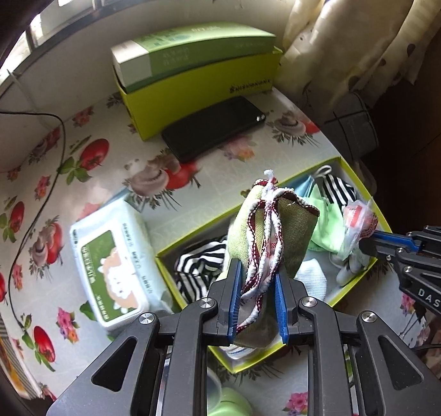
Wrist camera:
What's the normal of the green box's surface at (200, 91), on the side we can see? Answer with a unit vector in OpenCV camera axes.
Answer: (0.56, 0.78, -0.29)
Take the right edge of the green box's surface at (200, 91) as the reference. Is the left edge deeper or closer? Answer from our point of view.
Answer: closer
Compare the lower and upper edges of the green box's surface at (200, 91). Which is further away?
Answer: lower
